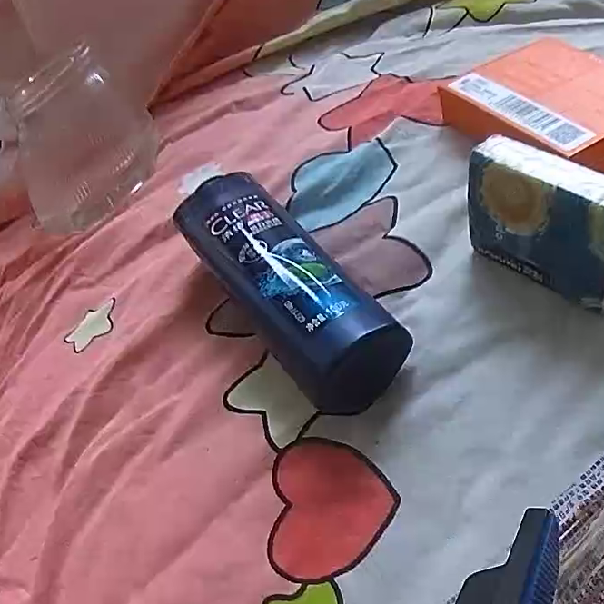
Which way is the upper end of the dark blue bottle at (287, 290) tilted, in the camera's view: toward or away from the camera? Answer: Away from the camera
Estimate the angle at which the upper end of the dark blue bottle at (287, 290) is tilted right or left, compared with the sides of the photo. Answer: 39 degrees left
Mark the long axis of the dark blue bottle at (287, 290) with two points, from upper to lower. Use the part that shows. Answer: (203, 181) and (379, 395)
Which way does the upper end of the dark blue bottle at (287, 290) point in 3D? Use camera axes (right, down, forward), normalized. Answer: [-0.51, -0.55, 0.66]
